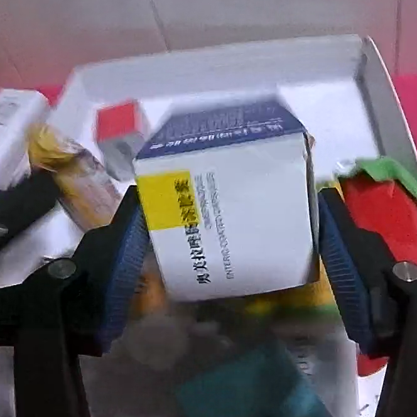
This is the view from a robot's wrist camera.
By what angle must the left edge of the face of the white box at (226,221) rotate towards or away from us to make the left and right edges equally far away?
Turn it towards us by 1 degree

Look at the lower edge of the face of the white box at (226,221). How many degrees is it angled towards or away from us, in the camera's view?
Away from us by 26 degrees

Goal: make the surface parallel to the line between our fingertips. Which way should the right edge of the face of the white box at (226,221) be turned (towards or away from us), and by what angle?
Turn it away from us by 1 degree

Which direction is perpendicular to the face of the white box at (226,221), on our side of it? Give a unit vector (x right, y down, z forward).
x=-0.06, y=0.40, z=-0.91

